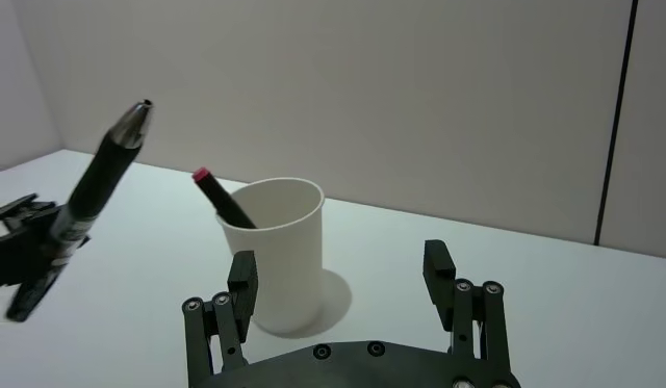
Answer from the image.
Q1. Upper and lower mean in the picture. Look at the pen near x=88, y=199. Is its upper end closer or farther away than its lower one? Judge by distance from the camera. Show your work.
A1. Ends: upper x=145, y=98; lower x=19, y=322
Axis, lower to upper (right, down, forward): [0.61, -0.56, -0.56]
Result: closer

